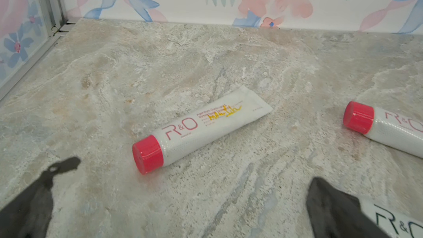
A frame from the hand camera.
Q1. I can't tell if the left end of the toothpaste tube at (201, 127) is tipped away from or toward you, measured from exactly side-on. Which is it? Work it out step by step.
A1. Ends: left (135, 163); right (264, 92)
Axis, right to left (right, down, forward): (-0.74, 0.37, -0.57)
Result: Toward.

